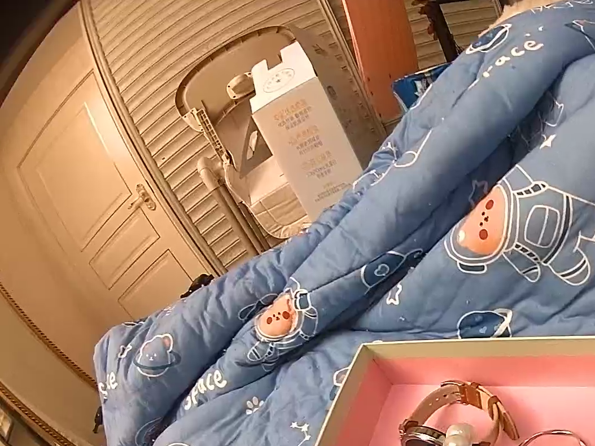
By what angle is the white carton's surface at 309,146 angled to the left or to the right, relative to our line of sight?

13° to the left

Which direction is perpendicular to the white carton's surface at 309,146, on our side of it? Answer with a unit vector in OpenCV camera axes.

x=-0.22, y=0.40, z=-0.89

